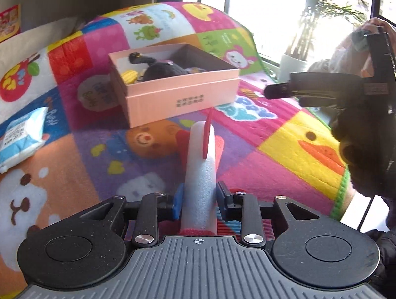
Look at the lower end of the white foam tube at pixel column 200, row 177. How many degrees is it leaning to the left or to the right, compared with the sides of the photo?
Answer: 1° right.
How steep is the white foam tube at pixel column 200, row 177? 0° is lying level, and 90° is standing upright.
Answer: 0°.
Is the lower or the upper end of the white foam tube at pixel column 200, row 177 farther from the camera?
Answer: Upper.
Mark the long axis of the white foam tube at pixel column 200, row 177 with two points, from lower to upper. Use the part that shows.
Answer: column 201, row 233 and column 199, row 121
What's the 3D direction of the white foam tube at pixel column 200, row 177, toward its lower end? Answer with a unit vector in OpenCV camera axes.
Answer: x=0.01, y=0.68, z=-0.73
